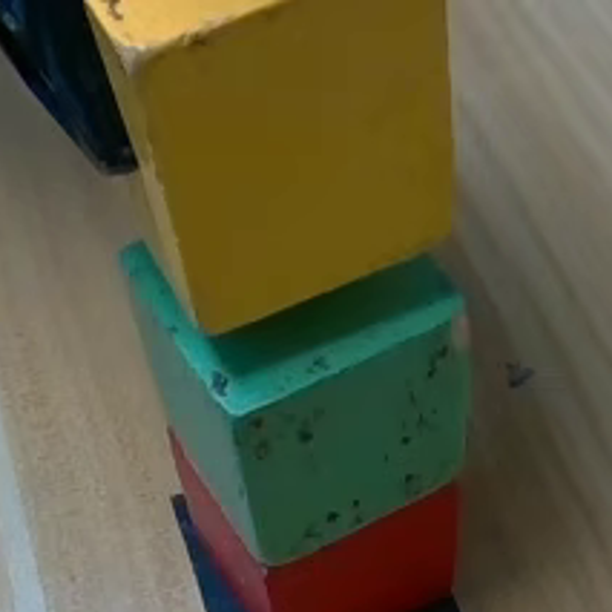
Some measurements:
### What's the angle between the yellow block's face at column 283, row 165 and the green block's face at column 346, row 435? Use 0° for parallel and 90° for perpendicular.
8°.

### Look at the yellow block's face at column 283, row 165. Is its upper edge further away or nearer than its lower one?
Nearer.

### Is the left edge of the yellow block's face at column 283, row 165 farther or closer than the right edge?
Closer.

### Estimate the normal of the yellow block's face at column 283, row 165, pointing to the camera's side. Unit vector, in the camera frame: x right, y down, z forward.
[0.36, 0.50, -0.79]

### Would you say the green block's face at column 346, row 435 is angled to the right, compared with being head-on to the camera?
Yes.

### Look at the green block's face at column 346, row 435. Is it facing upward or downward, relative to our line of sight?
Down.

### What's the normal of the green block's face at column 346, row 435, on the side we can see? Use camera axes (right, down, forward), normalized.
[0.46, 0.55, -0.70]

